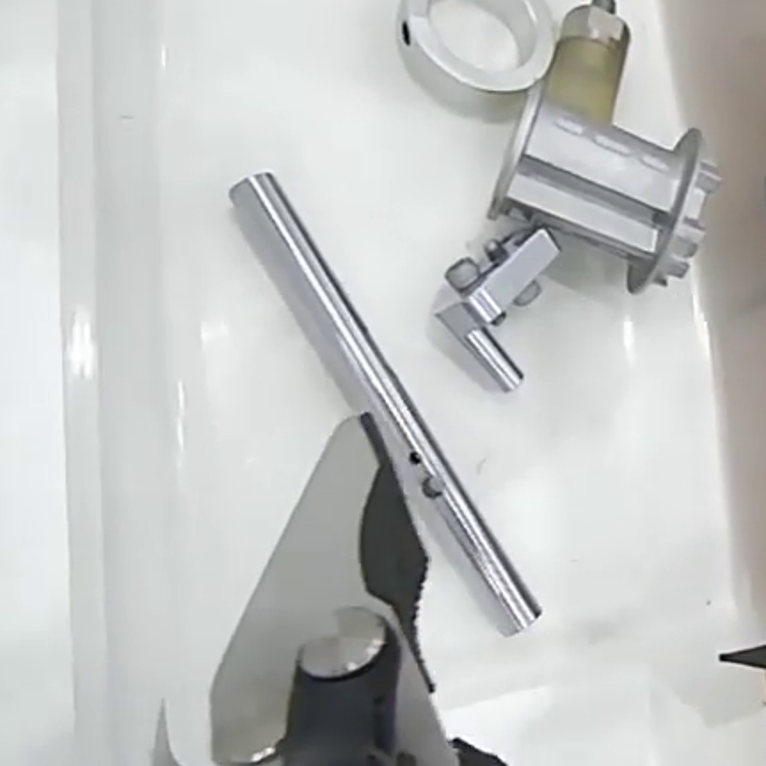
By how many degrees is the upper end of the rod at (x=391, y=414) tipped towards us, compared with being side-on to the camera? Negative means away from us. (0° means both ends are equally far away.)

-2

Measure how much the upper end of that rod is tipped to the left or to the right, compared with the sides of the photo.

33° left

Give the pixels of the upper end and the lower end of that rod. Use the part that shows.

(x=241, y=179) and (x=528, y=627)

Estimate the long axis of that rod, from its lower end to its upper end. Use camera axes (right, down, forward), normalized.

(-0.50, -0.86, 0.07)

